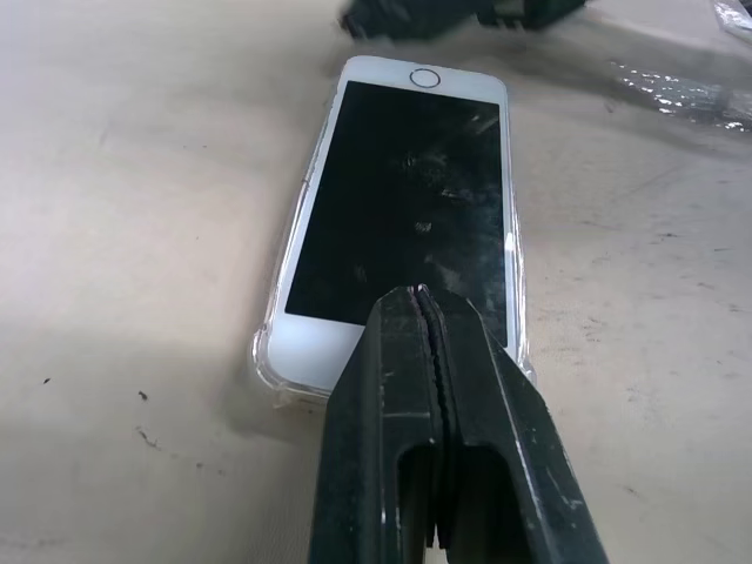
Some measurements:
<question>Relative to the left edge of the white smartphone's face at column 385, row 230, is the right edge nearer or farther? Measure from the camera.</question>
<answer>farther</answer>
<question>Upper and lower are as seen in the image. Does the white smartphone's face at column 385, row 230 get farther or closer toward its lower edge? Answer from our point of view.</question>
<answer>closer</answer>
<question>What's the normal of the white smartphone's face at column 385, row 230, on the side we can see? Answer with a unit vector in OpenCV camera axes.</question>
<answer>[0.09, -0.59, -0.80]</answer>
